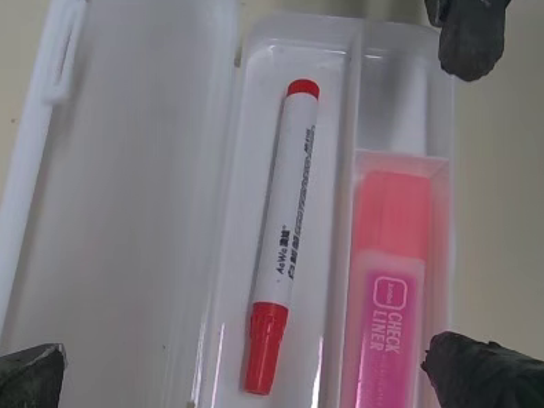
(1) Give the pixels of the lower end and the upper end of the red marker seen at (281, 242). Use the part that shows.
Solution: (259, 394) and (303, 79)
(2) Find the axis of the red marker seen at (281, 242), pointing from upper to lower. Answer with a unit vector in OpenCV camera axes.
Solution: x=-0.12, y=0.89, z=-0.44
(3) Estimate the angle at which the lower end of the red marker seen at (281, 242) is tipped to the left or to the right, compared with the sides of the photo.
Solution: 8° left.
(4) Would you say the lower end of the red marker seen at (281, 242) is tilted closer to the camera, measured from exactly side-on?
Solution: Yep.
